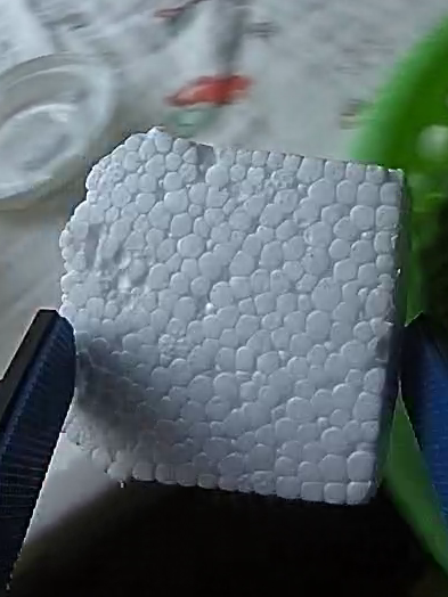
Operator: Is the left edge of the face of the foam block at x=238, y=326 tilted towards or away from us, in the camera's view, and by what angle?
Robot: away from us by 12°
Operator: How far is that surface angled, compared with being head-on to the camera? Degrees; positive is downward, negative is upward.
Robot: 0
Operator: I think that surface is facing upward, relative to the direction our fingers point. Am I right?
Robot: yes
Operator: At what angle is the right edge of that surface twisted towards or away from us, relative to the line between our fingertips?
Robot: towards us by 12°
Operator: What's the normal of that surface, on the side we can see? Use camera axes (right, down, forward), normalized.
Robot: x=-0.23, y=-0.04, z=-0.97
